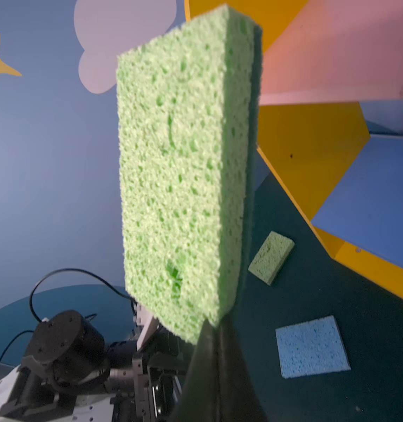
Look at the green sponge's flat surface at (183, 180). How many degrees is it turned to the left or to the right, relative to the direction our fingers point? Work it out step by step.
Normal (right, down, forward): [-0.69, 0.17, -0.70]
Fingers: [0.03, -0.51, 0.86]
Result: 43 degrees left
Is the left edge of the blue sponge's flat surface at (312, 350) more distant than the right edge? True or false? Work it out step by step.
Normal (right, down, forward): [-0.64, -0.56, -0.53]
Result: true
